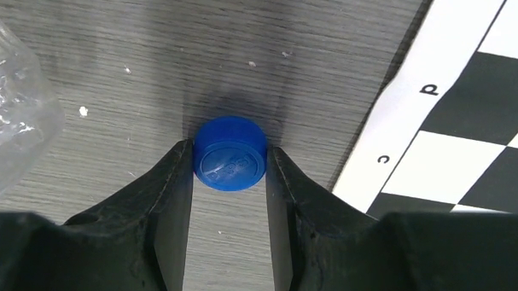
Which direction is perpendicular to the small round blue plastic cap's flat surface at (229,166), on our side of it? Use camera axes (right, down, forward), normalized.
(0.07, 0.58, -0.81)
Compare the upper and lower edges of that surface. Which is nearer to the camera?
the upper edge
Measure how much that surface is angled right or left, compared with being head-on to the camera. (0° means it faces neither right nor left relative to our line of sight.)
0°
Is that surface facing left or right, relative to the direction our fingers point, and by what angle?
1° right
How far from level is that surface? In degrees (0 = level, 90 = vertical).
9°
